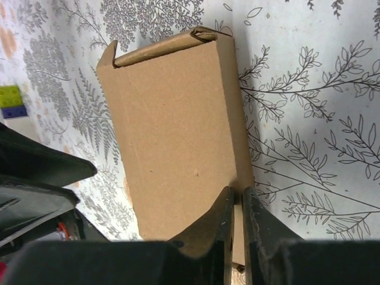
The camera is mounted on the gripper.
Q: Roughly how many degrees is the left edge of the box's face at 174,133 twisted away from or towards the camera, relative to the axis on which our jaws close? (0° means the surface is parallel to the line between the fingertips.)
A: 33 deg away.
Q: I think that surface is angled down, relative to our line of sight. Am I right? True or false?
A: True.
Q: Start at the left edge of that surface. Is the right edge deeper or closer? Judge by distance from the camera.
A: Closer.
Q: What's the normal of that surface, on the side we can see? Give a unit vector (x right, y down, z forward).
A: (-0.69, 0.26, -0.68)
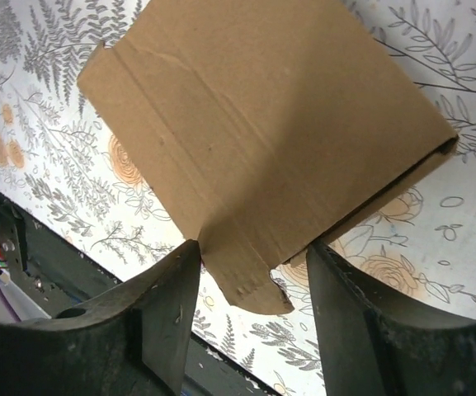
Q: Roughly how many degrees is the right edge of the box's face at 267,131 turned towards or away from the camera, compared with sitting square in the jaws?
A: 20 deg towards.
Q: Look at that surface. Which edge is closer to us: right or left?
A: Right.
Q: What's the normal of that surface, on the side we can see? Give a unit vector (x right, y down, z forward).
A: (-0.40, 0.09, -0.91)
